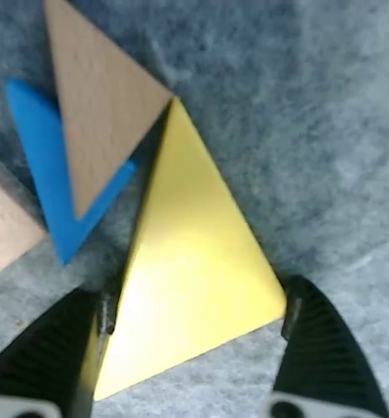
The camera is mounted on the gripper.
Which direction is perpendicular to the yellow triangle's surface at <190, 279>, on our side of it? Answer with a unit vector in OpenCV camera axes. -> (0.10, 0.38, -0.92)
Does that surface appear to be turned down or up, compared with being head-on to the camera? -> Down.
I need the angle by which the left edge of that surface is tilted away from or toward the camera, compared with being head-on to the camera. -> Toward by 6°.
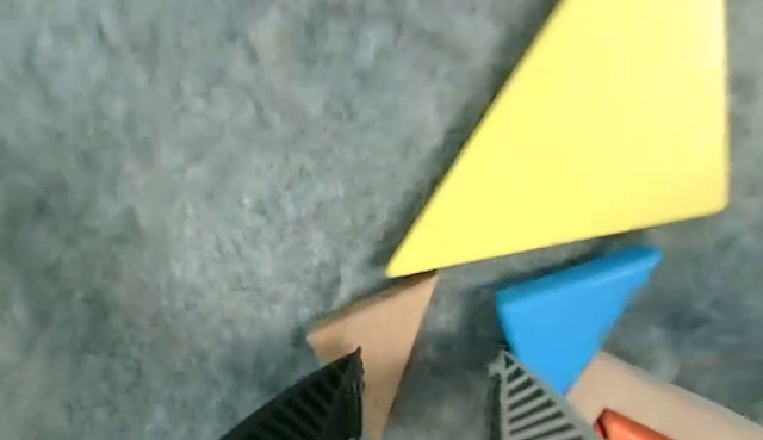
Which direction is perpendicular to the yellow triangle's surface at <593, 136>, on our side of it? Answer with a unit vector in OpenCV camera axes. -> (-0.08, 0.23, -0.97)
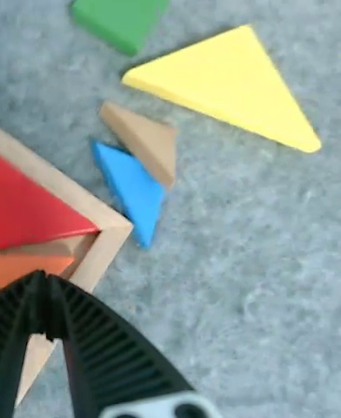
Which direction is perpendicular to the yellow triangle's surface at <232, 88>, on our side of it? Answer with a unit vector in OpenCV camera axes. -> (0.37, -0.20, -0.91)
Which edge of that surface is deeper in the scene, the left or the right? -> Right.
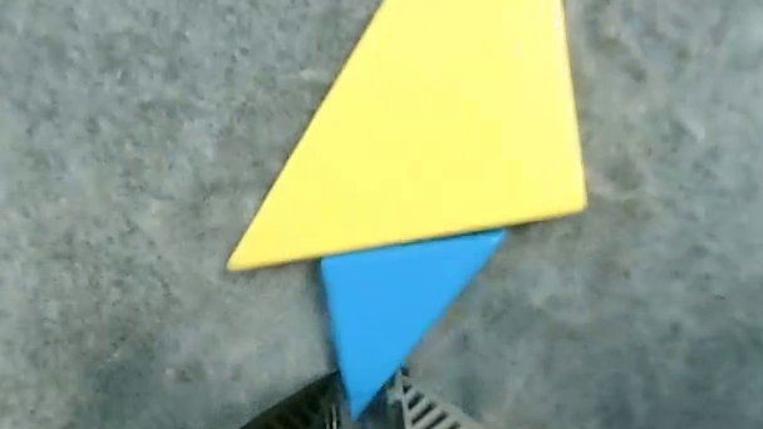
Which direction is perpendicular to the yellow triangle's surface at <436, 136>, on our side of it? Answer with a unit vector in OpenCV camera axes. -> (-0.18, 0.04, -0.98)
